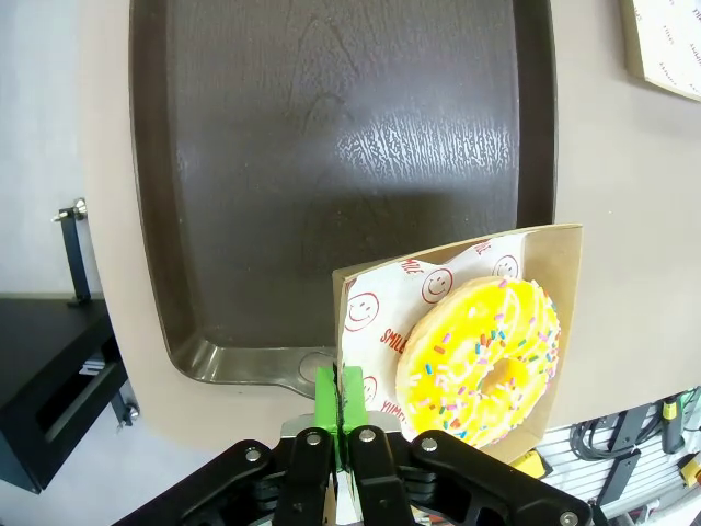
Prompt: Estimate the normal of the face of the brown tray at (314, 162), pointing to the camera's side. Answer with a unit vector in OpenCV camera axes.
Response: [0.01, 0.31, -0.95]

